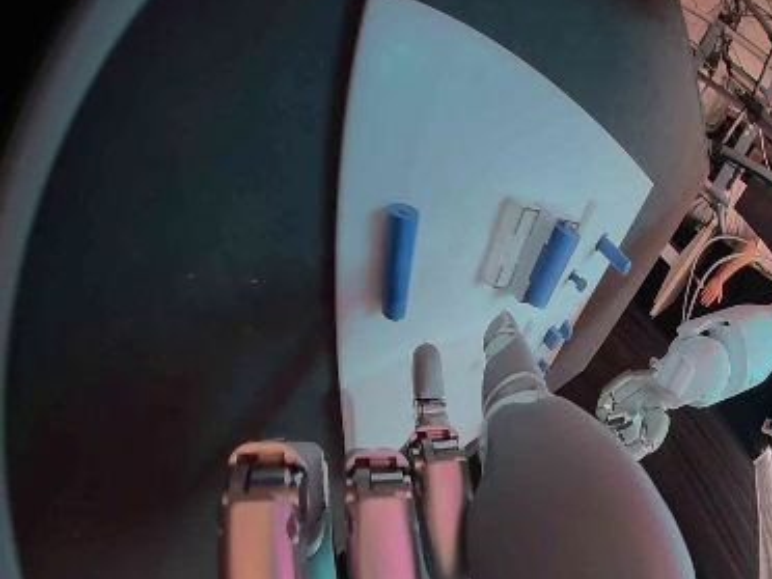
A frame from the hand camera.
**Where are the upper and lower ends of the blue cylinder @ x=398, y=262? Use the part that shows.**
x=405, y=204 and x=393, y=320

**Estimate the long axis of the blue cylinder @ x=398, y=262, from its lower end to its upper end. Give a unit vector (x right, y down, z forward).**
(0.06, -0.81, -0.59)

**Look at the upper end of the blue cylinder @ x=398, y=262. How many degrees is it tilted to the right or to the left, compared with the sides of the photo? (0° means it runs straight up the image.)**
to the right by 6°

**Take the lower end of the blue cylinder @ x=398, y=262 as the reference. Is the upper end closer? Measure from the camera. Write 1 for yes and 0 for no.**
1

